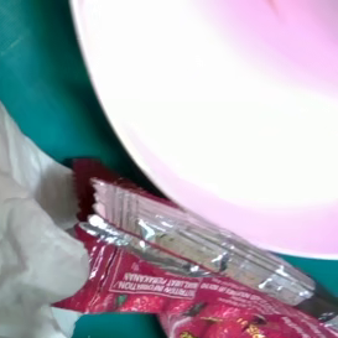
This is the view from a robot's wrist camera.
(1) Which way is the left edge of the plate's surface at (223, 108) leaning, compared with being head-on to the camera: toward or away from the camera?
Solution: toward
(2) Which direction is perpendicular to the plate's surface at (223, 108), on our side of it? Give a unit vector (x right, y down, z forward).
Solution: [0.69, 0.12, -0.71]
